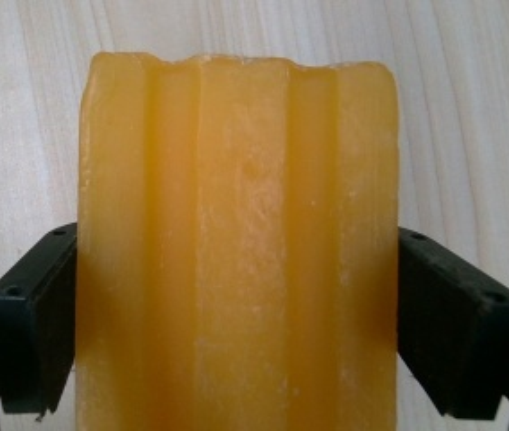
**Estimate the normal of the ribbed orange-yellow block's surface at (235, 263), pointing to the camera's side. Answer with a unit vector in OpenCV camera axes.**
[0.14, -0.01, -0.99]

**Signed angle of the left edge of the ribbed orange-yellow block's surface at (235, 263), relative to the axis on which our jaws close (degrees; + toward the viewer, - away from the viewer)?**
-1

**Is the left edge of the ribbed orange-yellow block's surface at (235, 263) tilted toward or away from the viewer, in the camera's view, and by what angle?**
6 degrees toward

